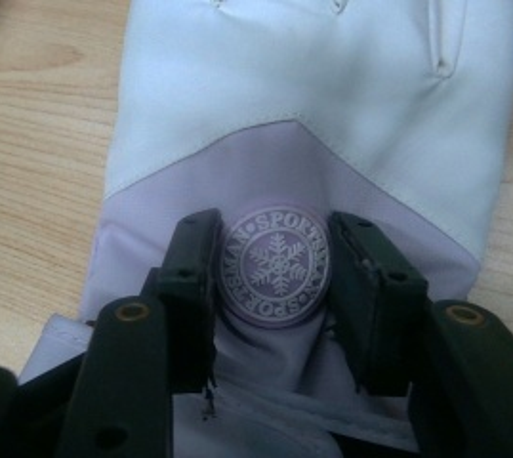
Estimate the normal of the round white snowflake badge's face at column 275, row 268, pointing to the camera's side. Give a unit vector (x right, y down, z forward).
(0.03, -0.19, -0.98)
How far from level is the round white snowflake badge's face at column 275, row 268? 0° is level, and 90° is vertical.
8 deg.
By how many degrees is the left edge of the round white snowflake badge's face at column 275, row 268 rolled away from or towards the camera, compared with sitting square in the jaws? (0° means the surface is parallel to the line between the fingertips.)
Away from the camera by 2 deg.
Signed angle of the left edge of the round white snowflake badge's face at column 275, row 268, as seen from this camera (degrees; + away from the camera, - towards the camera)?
-4
